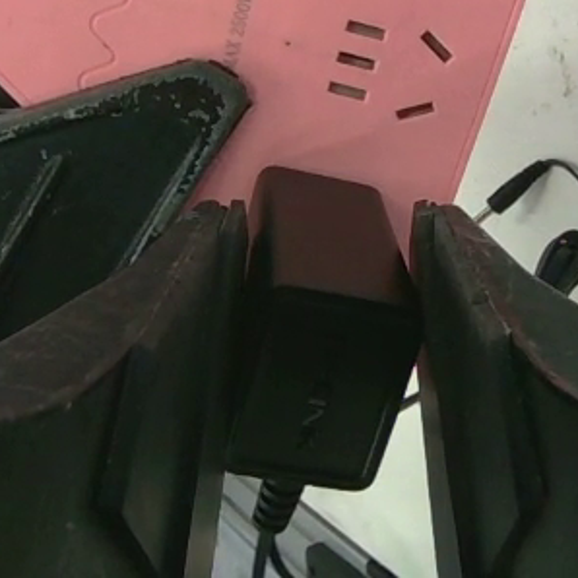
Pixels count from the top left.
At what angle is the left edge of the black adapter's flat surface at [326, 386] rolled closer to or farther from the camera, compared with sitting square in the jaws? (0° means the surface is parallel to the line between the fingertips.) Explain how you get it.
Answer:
Normal (right, down, forward): x=0.03, y=0.47, z=-0.88
Line between the fingertips: x=1.00, y=0.01, z=-0.06
Result: 5 degrees closer
